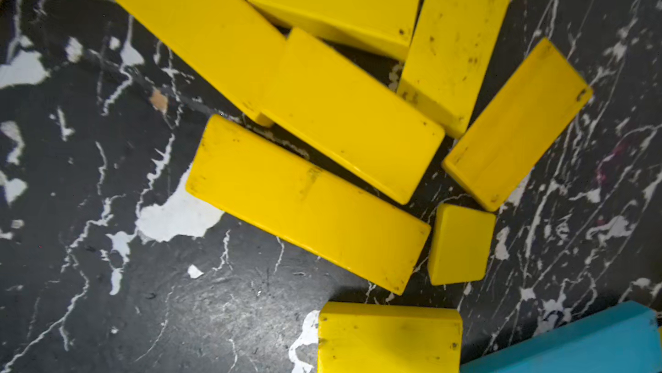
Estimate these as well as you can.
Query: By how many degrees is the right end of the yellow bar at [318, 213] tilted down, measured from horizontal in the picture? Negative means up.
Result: 27
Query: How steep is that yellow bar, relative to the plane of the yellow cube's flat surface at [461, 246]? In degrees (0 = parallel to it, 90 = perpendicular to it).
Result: 40 degrees
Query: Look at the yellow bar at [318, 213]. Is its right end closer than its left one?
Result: yes
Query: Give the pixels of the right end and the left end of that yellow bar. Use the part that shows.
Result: [416, 263] and [193, 150]
